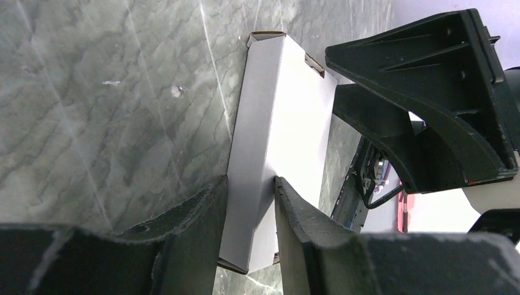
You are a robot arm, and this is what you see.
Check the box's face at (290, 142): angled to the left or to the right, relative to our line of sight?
Right

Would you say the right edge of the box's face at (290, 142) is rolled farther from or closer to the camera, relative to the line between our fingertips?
Farther

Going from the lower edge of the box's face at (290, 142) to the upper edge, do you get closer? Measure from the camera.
Yes

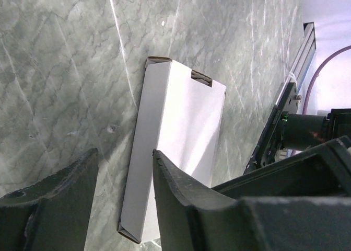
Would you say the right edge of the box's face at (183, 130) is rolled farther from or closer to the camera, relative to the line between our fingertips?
Farther

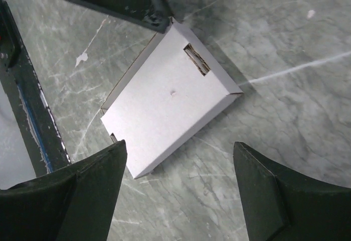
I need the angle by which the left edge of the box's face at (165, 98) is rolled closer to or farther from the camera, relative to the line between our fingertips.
Farther by 32 deg

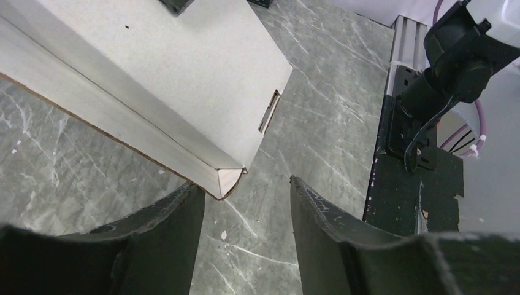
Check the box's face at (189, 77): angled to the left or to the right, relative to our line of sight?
Right

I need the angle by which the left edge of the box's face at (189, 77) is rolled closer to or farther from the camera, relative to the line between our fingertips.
Closer by 46 deg

